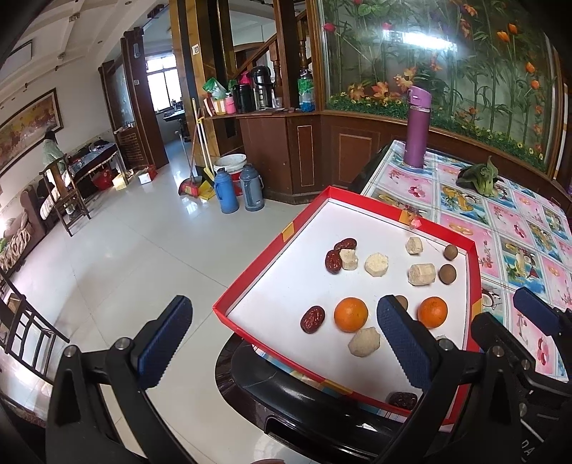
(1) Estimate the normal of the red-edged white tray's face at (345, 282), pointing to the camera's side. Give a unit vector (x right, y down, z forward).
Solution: x=-0.03, y=-0.75, z=-0.66
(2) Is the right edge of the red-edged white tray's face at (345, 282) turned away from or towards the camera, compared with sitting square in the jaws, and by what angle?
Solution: towards the camera by 3°
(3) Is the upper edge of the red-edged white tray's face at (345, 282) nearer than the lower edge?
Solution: no
